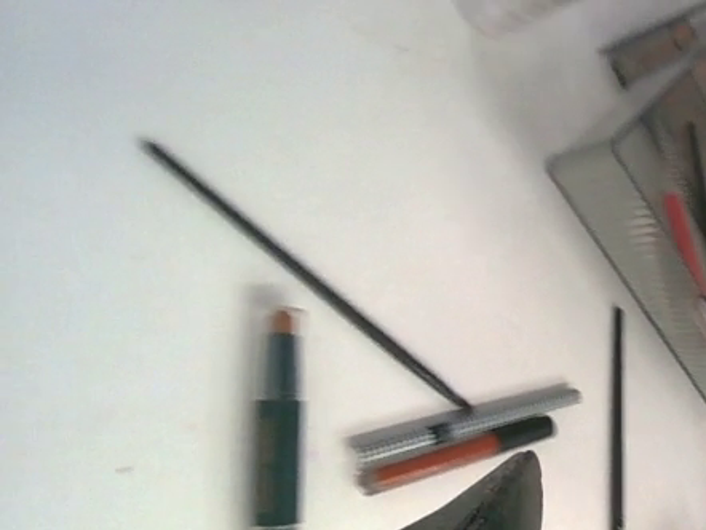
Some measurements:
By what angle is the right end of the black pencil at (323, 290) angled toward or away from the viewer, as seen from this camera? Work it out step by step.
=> Ends: right (467, 409); left (142, 140)
Axis, left to right (right, down, forward): x=0.71, y=0.67, z=0.22
Result: Away by 13°
